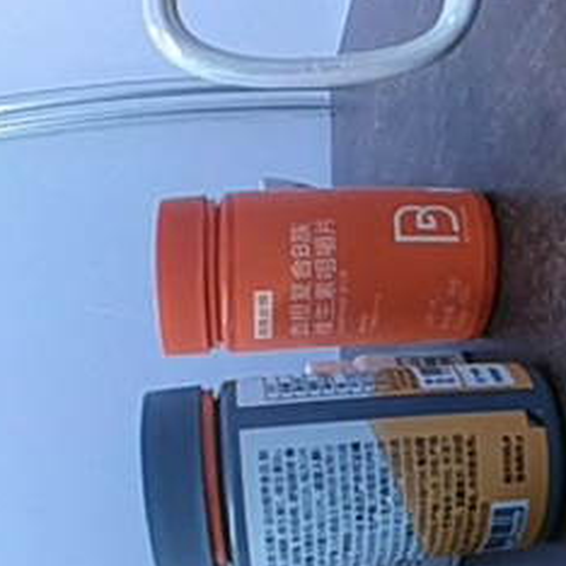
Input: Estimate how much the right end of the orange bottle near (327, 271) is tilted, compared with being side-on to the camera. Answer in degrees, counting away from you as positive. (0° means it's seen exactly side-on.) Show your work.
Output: Ends: right (497, 277); left (157, 273)
Axis, left to right (right, down, forward): [1.00, 0.02, 0.03]
Result: 5
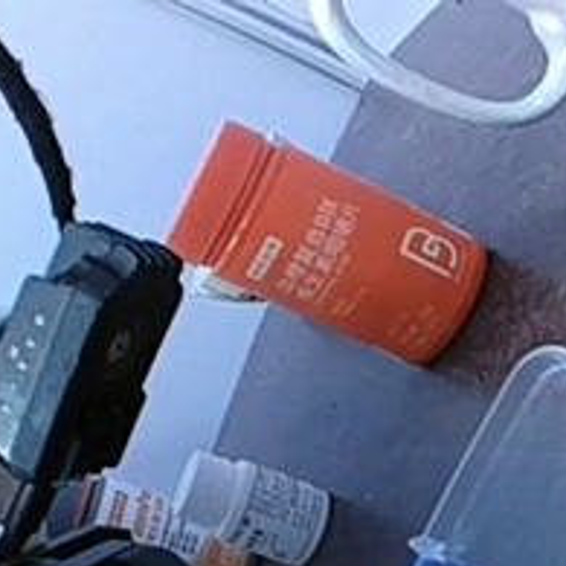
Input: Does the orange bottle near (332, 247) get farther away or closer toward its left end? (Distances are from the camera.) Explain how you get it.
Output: Ends: left (195, 181); right (468, 317)
Axis, right to left (right, down, forward): [-0.89, -0.44, -0.14]
Result: Closer.
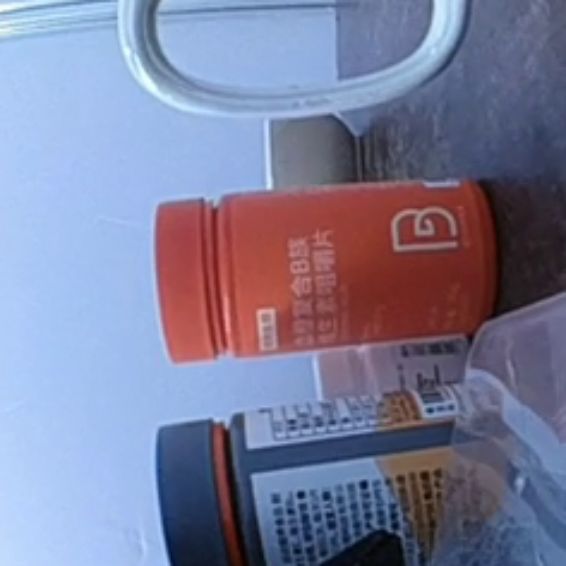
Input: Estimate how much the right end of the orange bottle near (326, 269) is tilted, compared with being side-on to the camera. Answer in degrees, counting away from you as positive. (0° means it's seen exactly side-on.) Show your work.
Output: Ends: right (496, 255); left (157, 287)
Axis, left to right (right, down, forward): [1.00, -0.09, 0.02]
Result: 4
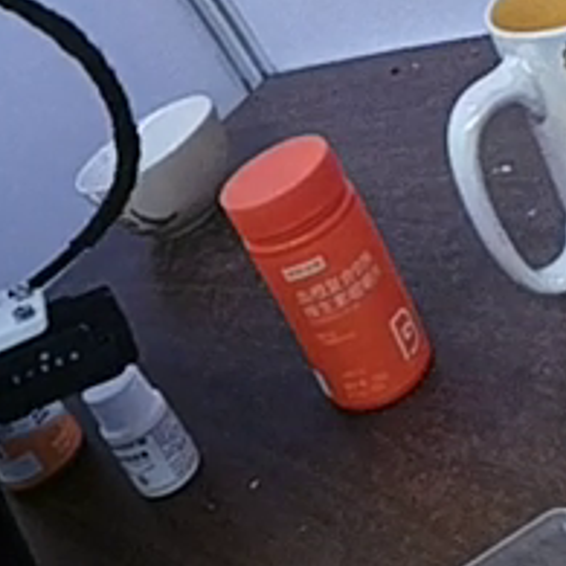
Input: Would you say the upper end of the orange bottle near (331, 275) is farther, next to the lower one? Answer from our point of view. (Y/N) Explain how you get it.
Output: Ends: upper (266, 151); lower (390, 403)
Axis, lower to upper (right, down, forward): [-0.43, -0.80, -0.42]
Result: N
